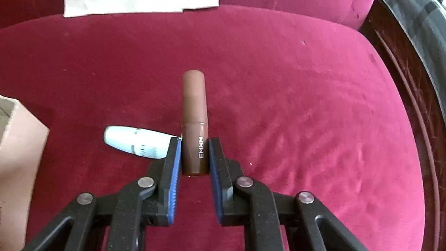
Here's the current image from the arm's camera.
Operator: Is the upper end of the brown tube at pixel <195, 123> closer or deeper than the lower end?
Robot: deeper
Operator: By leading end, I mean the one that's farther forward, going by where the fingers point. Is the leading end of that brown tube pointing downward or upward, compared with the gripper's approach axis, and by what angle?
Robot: up by 41°
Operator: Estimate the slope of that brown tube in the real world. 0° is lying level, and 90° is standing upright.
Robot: 2°
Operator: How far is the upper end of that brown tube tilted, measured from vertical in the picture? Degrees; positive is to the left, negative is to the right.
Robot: 2
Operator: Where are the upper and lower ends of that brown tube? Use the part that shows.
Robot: <194, 70> and <197, 175>
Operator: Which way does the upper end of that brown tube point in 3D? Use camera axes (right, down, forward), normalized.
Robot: (-0.09, -0.91, 0.41)
